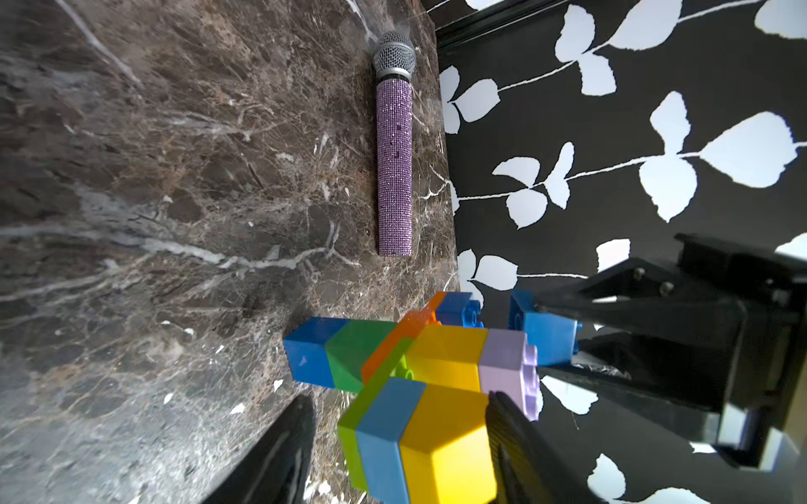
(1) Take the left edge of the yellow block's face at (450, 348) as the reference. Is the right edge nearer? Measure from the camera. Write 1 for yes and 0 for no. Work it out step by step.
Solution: Normal (right, down, forward): [-0.19, -0.94, -0.29]
Result: 1
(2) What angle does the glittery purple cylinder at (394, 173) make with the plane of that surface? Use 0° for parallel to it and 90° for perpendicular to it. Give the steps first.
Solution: Ends: upper (393, 78); lower (395, 255)
Axis, lower to upper (right, down, forward): [-0.01, -1.00, 0.00]
Other normal: [-0.19, -0.94, -0.29]
Result: 70°
